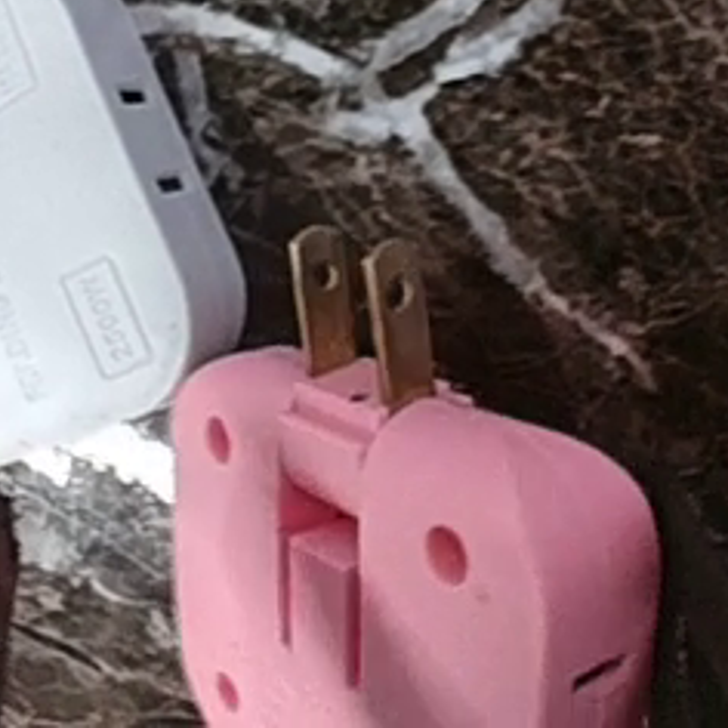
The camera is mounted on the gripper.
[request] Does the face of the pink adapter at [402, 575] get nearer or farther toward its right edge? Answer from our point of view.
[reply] Nearer.
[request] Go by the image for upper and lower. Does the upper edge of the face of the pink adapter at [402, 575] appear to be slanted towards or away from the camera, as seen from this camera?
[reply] Towards the camera.
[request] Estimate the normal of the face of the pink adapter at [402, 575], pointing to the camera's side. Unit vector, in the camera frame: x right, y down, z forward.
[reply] (-0.72, 0.18, -0.67)
